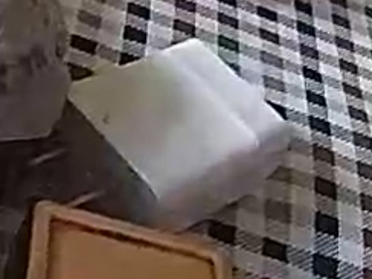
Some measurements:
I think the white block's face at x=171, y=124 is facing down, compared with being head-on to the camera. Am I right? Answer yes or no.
No.
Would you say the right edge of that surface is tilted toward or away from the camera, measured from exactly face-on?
Away.
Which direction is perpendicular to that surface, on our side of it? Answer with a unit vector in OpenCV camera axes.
(0.37, -0.68, -0.63)
